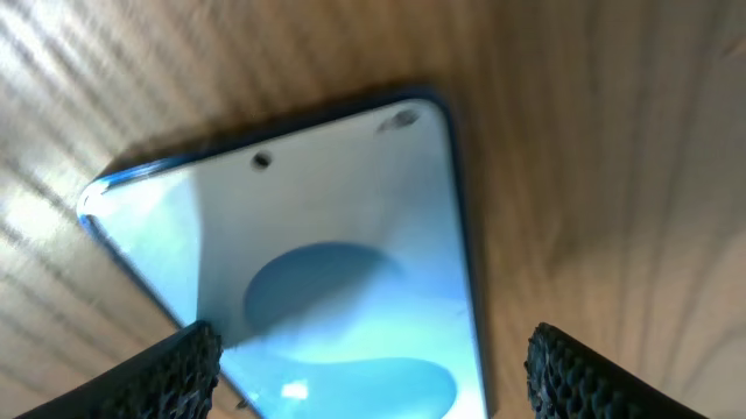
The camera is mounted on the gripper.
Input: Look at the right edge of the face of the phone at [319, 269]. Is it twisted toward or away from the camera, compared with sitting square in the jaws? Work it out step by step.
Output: Normal (right, down, forward): (0.16, 0.52, -0.84)
Line between the fingertips: (1.00, 0.01, -0.01)
Result: Away.
